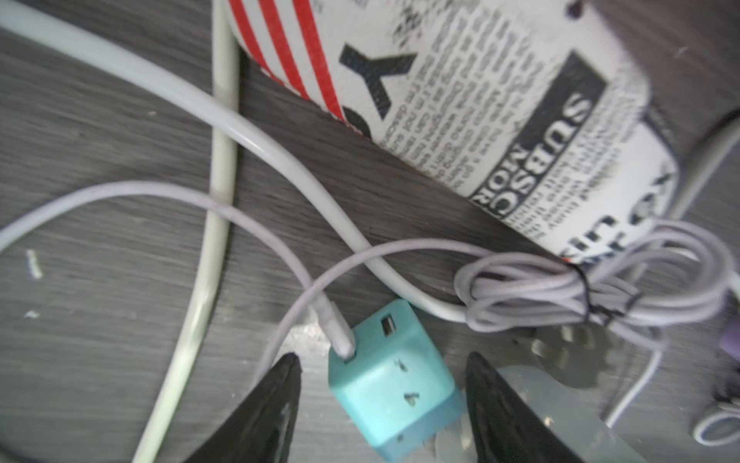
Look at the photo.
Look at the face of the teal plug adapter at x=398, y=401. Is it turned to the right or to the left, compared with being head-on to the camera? right
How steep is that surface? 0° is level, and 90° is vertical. 5 deg
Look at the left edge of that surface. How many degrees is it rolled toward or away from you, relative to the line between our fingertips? 9 deg toward
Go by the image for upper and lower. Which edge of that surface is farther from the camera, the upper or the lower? lower
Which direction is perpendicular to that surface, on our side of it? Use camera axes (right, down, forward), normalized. x=0.13, y=0.20, z=-0.97
